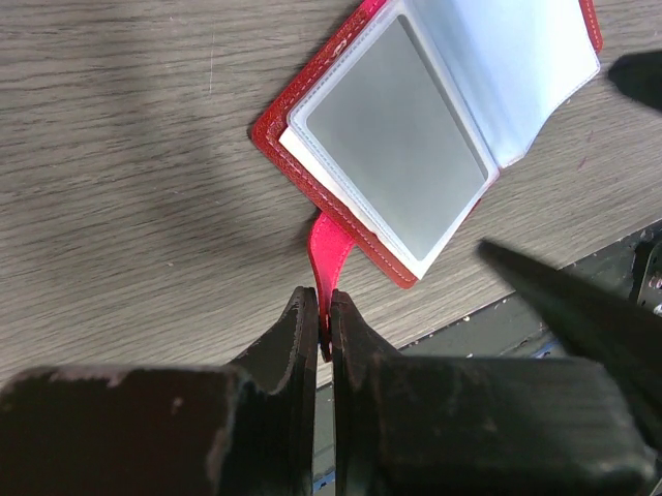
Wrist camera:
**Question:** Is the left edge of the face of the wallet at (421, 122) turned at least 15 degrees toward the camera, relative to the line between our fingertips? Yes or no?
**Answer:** Yes.

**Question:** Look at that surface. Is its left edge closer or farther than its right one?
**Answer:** Closer.

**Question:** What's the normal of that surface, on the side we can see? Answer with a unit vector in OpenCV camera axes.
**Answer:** [0.46, 0.32, -0.83]

